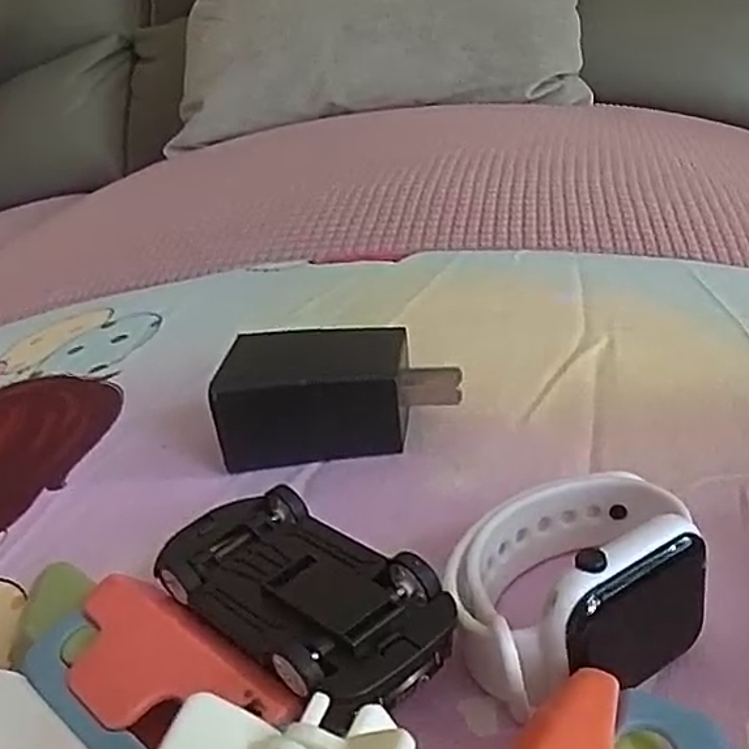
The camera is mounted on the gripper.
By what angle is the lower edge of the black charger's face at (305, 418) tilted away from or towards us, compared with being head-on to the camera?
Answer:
24° away from us.
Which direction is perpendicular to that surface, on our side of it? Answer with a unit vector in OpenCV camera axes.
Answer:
[-0.04, 0.36, -0.93]
